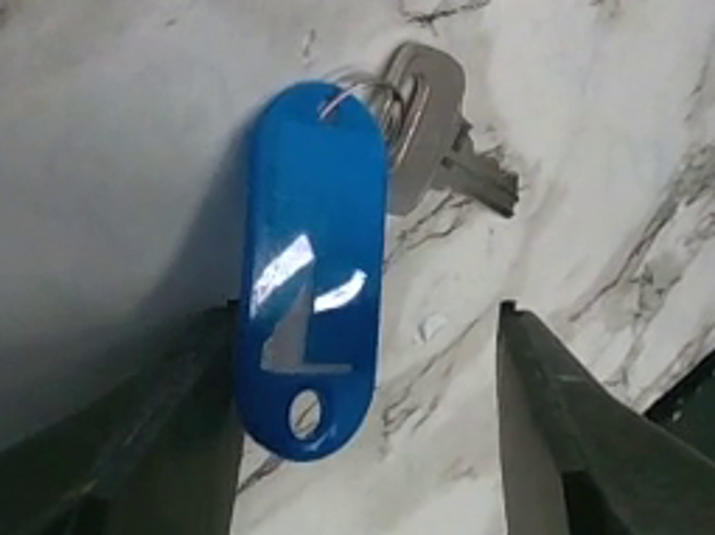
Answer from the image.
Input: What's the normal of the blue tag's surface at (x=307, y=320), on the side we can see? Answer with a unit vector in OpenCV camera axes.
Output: [0.57, 0.15, -0.81]
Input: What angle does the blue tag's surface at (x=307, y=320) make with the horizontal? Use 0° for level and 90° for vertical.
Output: 24 degrees
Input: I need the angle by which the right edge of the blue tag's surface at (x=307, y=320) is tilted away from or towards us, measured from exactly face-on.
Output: 33 degrees away from us
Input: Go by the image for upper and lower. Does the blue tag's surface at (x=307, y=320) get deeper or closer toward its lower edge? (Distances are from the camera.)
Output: Deeper
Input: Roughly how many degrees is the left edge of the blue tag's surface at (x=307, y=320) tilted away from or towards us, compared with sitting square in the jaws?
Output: 38 degrees towards us
